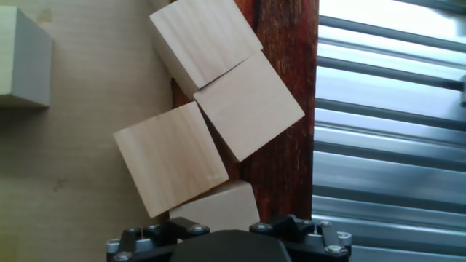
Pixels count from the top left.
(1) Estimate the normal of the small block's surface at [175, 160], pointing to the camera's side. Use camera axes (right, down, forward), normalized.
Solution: x=0.19, y=-0.10, z=-0.98
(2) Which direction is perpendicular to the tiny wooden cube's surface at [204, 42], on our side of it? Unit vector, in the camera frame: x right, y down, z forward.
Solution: x=0.20, y=-0.07, z=-0.98
